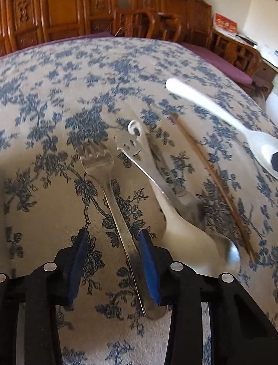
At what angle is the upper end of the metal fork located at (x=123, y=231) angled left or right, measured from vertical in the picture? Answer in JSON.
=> {"direction": "left", "degrees": 19}
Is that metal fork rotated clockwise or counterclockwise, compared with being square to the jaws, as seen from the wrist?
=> Counterclockwise
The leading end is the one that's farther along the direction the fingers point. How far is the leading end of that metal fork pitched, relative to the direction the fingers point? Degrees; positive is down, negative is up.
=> -48
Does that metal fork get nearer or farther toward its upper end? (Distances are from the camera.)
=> Farther
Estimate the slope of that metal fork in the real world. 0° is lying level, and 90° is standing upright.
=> 0°
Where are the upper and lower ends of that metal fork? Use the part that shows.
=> (x=91, y=141) and (x=154, y=320)
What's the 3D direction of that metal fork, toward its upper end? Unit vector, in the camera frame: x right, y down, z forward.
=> (-0.37, -0.83, 0.41)
